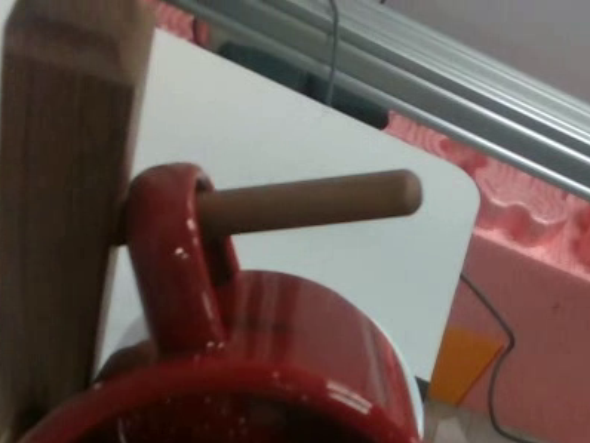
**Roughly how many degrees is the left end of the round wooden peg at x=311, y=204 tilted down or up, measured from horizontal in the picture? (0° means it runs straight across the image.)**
7° down

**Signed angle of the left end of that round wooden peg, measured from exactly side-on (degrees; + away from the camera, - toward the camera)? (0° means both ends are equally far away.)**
11

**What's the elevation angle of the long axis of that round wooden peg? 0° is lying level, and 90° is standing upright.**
28°

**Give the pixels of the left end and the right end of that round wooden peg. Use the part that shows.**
x=199, y=218 and x=423, y=189

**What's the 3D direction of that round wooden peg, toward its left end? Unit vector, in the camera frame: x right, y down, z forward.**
x=-0.97, y=0.12, z=0.20

